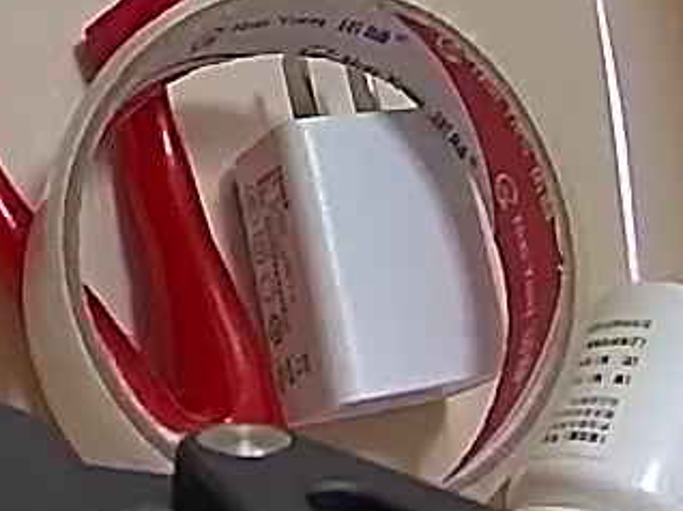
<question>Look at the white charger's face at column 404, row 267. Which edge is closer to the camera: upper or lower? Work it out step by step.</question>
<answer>Normal (right, down, forward): x=0.50, y=-0.26, z=-0.83
Result: Lower.</answer>
